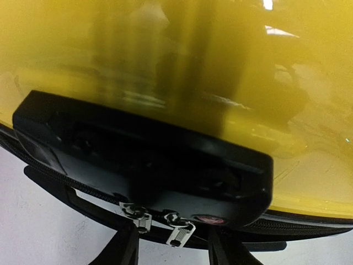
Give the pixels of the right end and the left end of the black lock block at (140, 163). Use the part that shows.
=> (271, 199) and (13, 114)
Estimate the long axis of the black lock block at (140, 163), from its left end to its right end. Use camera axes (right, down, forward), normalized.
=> x=0.96, y=0.29, z=-0.03
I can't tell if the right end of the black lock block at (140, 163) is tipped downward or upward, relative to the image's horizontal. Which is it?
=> Down
